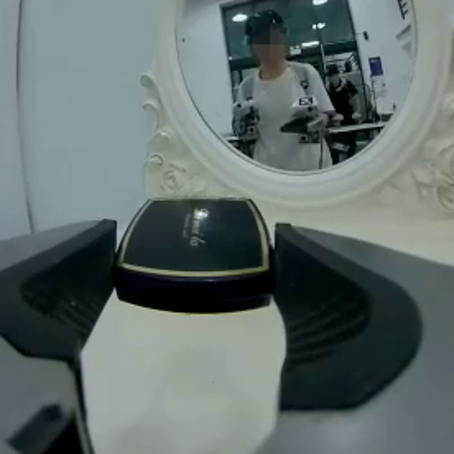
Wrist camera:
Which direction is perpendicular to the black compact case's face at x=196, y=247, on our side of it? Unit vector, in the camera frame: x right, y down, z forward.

x=0.04, y=-0.67, z=-0.74

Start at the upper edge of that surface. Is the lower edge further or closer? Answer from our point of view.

closer

